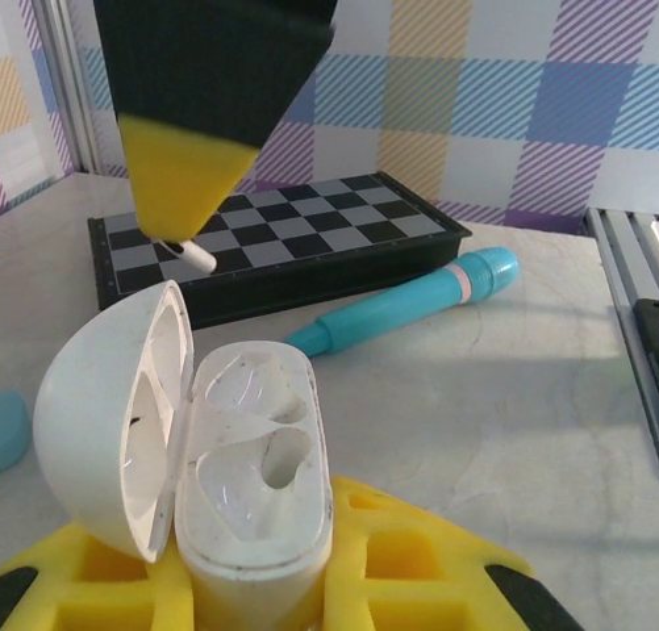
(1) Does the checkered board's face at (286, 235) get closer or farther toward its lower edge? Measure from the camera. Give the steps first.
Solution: Normal (right, down, forward): [0.05, -0.81, -0.59]
Result: Closer.
